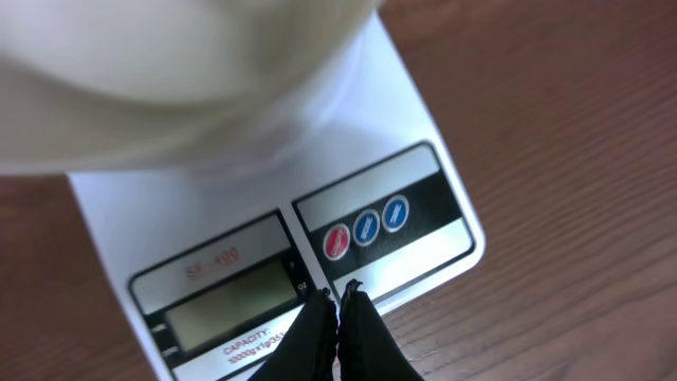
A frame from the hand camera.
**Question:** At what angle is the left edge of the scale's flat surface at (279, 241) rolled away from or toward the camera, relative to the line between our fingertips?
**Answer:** toward the camera by 7°

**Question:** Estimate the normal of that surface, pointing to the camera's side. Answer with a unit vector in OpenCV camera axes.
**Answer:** x=0.11, y=-0.06, z=-0.99

